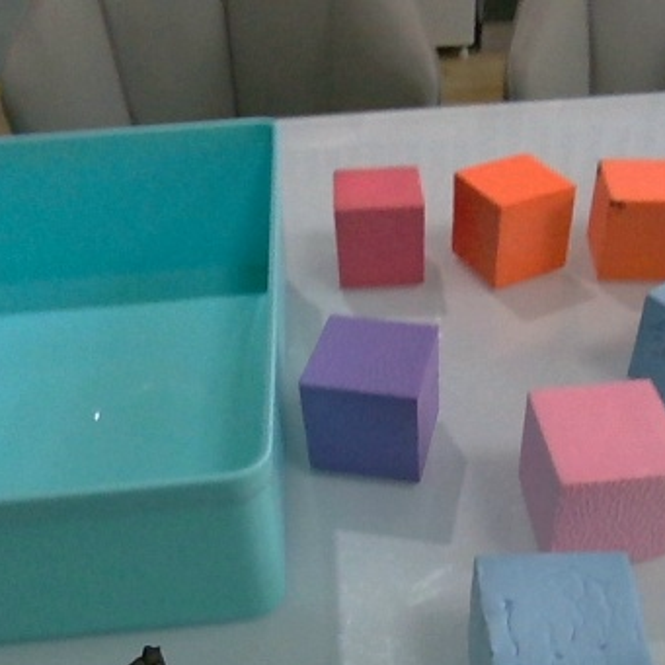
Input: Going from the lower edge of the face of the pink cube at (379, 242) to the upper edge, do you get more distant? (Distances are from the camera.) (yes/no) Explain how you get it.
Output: Normal (right, down, forward): [0.04, 0.62, -0.78]
Result: No.
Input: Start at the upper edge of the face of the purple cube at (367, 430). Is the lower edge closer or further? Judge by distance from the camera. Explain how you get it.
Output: Normal (right, down, forward): [-0.24, 0.61, -0.75]
Result: Further.
